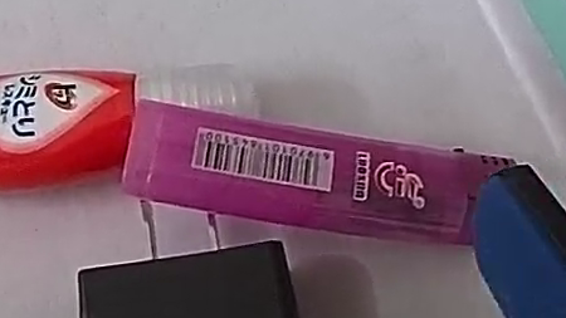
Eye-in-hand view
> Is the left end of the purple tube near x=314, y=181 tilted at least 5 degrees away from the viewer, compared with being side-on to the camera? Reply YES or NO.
NO
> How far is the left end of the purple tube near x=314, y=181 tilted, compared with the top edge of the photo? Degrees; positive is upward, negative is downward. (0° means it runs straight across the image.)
9
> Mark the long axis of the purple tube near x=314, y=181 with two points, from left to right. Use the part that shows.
x=127, y=147 and x=501, y=206
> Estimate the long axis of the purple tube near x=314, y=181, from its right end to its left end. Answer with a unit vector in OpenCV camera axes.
[-0.97, -0.17, -0.18]
